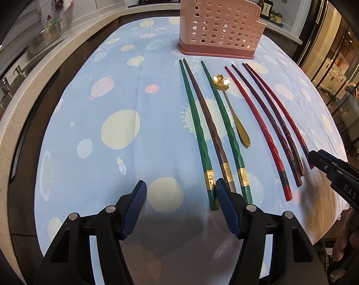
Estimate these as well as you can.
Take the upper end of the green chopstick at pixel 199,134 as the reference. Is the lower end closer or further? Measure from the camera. Closer
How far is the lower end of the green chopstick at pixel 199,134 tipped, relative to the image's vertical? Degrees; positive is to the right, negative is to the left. 13
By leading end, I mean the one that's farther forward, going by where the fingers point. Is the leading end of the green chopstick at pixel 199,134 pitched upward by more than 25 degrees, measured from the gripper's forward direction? Yes
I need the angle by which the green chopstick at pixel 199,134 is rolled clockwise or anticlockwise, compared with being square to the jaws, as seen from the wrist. Anticlockwise by 10 degrees
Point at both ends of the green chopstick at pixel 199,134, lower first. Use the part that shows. 215,210 and 179,59
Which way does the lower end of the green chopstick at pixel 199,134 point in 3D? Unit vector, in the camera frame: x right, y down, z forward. (0.14, 0.89, -0.44)
